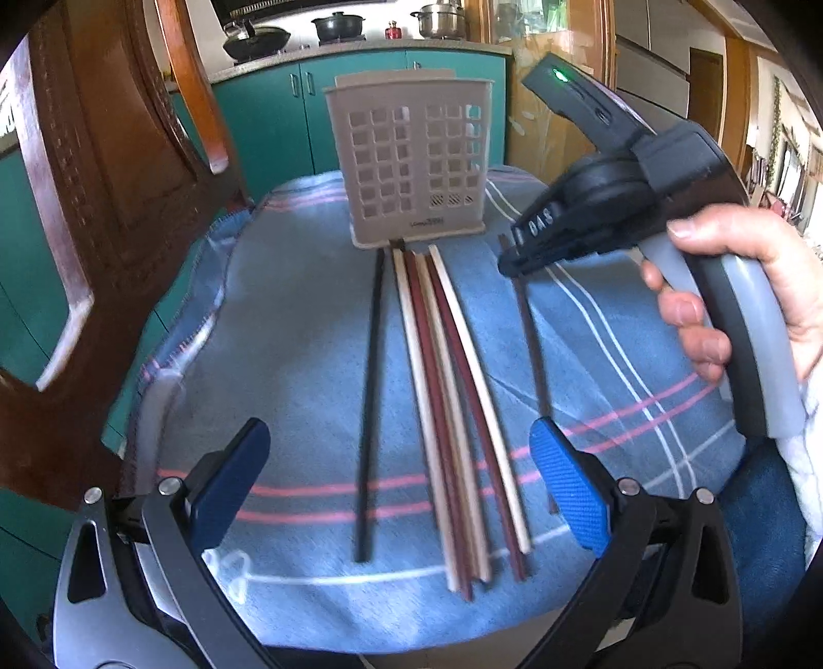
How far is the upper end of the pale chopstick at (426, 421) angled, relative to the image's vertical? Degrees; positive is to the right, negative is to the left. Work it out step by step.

Ends: upper (396, 248); lower (453, 591)
Result: -10

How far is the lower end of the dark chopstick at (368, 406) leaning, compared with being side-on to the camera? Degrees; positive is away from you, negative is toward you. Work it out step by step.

Ends: lower (360, 562); upper (381, 248)
Axis, upper to lower (right, down, forward): [0.03, 0.70, -0.71]
Result: -43

